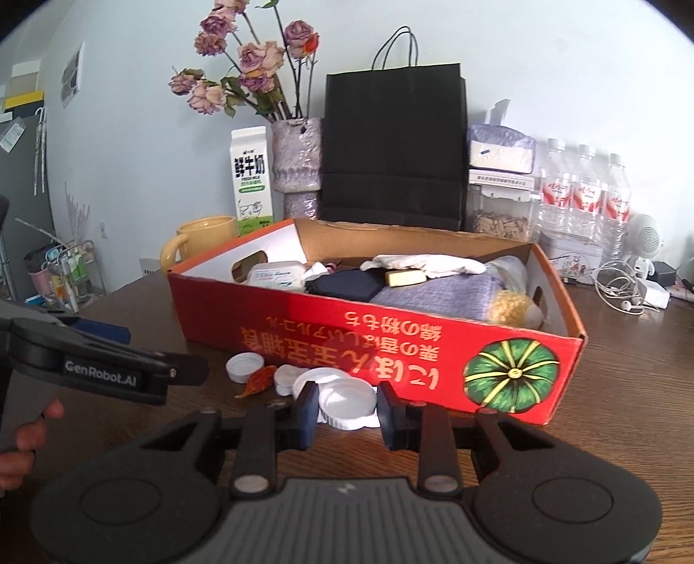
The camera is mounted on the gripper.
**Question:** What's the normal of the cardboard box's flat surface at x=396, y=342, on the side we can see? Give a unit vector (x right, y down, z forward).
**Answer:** x=-0.38, y=0.39, z=-0.84

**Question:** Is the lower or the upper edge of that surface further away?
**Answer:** the lower edge

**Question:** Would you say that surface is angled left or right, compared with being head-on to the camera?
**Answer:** left

